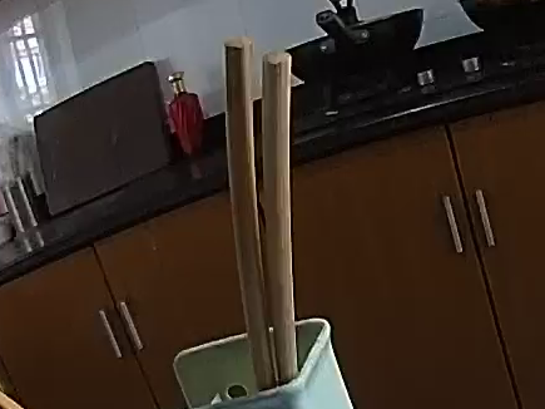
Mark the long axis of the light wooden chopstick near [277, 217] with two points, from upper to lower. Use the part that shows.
[277, 52] and [287, 382]
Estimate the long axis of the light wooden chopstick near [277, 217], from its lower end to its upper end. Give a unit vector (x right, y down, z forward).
[-0.05, -0.83, -0.56]
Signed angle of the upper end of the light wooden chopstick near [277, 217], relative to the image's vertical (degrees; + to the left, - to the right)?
2
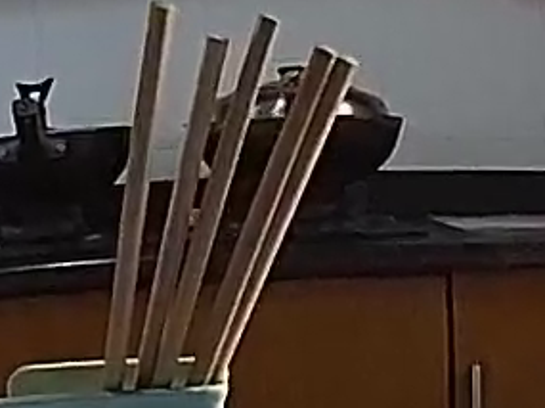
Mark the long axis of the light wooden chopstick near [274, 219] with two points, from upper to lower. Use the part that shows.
[345, 56] and [205, 383]
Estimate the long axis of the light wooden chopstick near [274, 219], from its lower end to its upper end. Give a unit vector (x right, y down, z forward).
[0.37, -0.88, -0.30]
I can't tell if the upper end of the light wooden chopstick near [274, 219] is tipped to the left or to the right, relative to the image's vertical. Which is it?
To the right
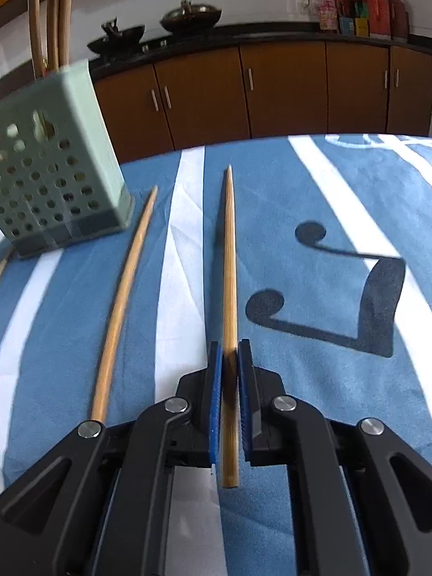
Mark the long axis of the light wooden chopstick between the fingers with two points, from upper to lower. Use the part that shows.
[229, 166] and [230, 487]
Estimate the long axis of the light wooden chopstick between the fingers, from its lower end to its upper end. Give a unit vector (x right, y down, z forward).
[0.03, -0.75, 0.66]
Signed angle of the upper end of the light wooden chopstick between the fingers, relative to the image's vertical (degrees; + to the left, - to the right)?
0
